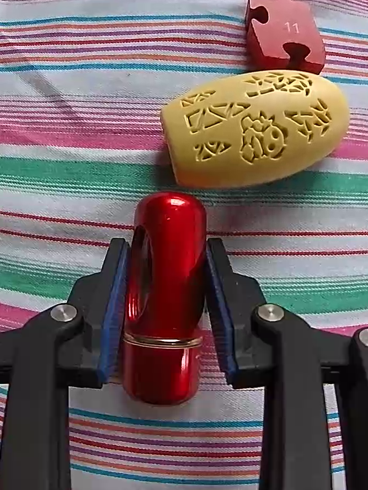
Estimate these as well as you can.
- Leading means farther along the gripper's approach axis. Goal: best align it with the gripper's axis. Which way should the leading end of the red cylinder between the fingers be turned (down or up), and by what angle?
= turn it 55 degrees down
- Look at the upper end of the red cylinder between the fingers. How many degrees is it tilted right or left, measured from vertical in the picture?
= 4 degrees right
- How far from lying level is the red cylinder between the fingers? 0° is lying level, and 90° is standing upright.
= 3 degrees
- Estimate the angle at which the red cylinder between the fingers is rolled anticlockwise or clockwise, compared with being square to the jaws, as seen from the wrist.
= 4 degrees clockwise
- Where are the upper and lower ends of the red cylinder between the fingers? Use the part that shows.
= (172, 192) and (158, 404)
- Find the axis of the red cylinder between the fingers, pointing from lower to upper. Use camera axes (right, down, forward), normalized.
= (0.05, -0.99, 0.10)
